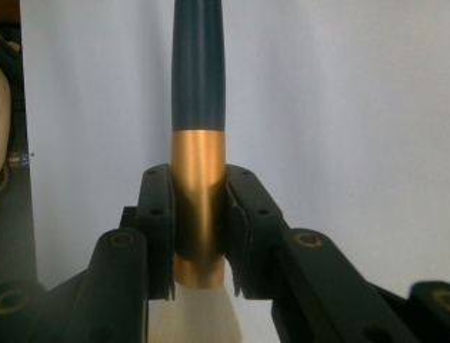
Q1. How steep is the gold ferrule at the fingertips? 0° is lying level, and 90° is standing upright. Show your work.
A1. Ends: upper 199,130; lower 199,288
Axis, lower to upper (right, down, forward): x=0.00, y=-0.99, z=-0.11
Up: x=0.09, y=-0.11, z=-0.99
Result: 13°

